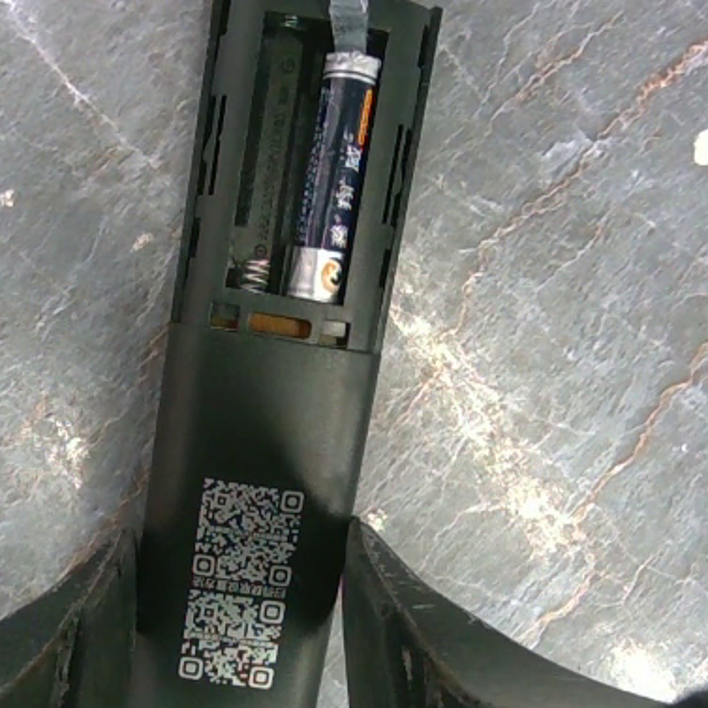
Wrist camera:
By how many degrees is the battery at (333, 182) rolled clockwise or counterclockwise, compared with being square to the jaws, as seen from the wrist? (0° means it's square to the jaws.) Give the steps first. Ends: upper (357, 52); lower (313, 300)
Axis, lower to upper (right, down, forward): [0.18, -0.98, -0.02]
Fingers: [-0.10, -0.67, 0.73]
Result: 13° clockwise.
